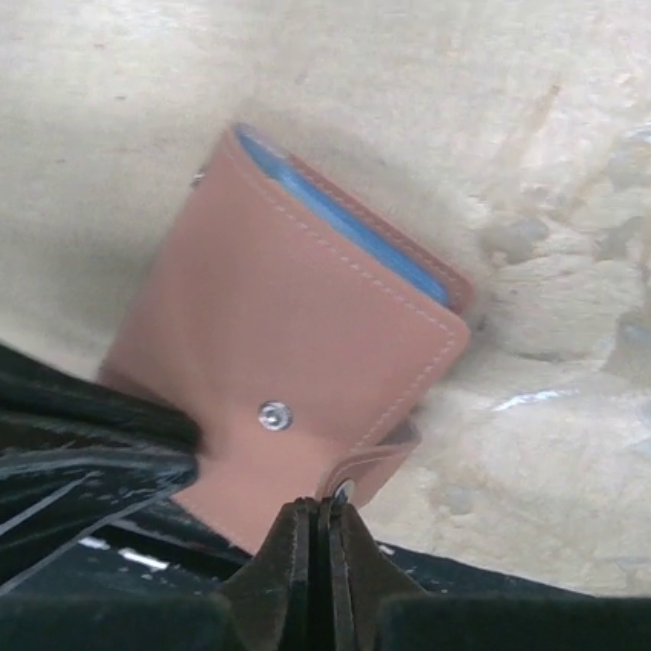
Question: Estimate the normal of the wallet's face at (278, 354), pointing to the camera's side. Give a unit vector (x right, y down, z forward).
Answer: (-0.33, 0.29, -0.90)

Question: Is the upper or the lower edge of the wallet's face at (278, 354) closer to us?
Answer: upper

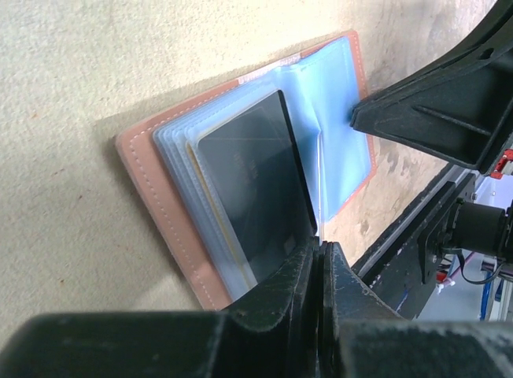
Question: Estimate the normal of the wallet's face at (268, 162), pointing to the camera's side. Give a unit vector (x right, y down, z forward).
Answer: (0.73, 0.13, -0.67)

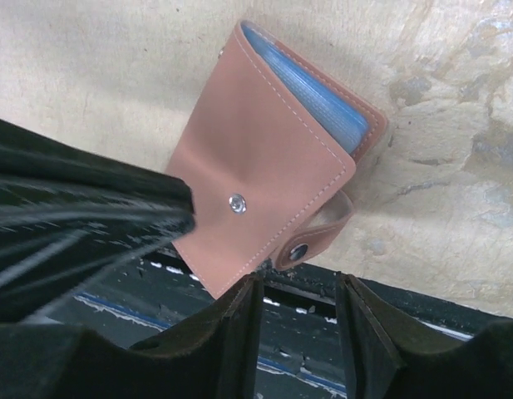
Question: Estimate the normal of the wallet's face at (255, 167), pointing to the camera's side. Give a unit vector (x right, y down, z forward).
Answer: (-0.66, 0.16, -0.73)

